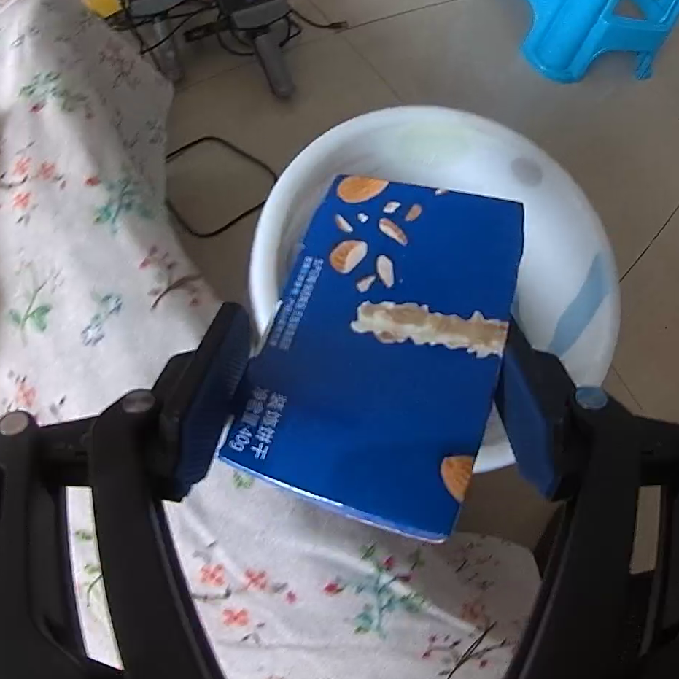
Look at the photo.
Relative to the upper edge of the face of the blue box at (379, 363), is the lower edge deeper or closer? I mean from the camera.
Closer
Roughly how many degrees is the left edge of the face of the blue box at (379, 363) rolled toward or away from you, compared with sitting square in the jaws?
Away from me by 5°
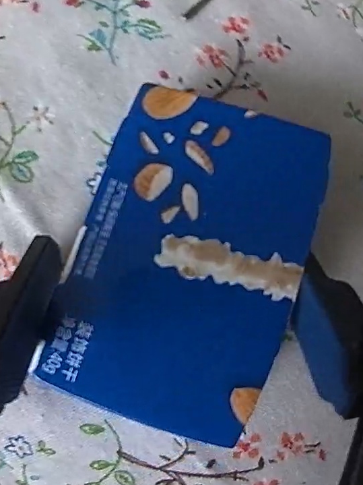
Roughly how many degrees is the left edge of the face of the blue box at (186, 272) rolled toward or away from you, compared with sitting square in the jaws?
Away from me by 2°
